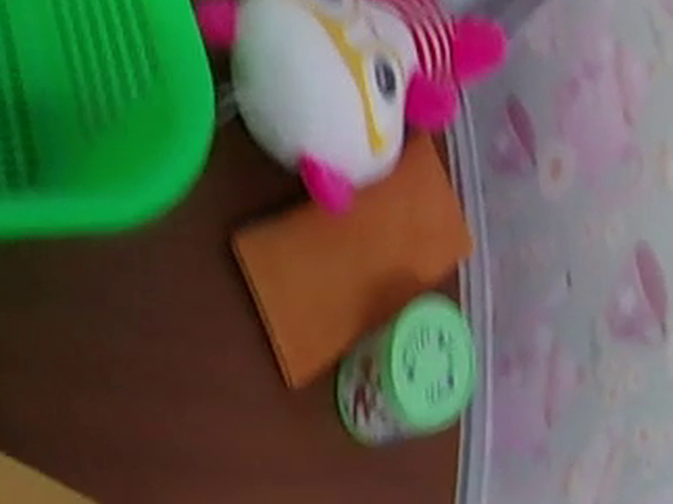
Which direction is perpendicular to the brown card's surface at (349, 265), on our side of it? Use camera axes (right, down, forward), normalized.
[0.59, -0.17, -0.79]

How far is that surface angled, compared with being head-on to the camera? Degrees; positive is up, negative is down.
11

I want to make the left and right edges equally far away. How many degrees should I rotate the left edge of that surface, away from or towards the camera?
turn it 38° away from the camera

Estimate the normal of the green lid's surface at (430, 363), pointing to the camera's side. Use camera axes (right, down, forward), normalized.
[0.60, -0.23, -0.77]

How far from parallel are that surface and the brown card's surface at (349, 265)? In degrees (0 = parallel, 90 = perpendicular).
3°

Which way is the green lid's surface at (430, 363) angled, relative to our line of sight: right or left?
right

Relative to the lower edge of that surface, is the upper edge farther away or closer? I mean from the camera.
farther away

